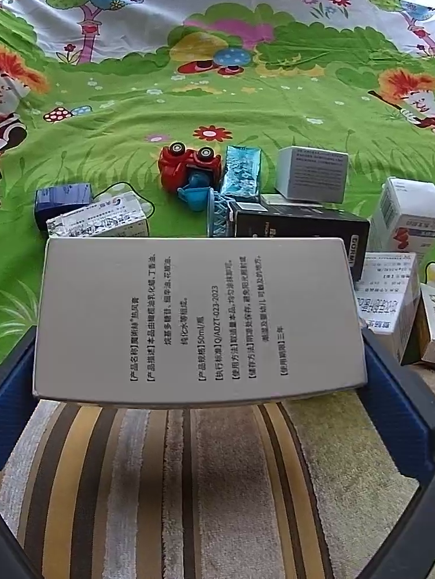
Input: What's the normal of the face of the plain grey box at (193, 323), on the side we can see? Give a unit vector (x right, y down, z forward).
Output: [0.10, -0.28, -0.96]
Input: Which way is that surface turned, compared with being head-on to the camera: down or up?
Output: Up
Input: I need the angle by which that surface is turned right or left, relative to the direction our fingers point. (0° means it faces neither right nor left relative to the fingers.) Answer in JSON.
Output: {"direction": "right", "degrees": 3}
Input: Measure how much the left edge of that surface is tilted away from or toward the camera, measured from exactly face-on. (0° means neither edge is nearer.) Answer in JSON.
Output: {"direction": "toward", "degrees": 2}
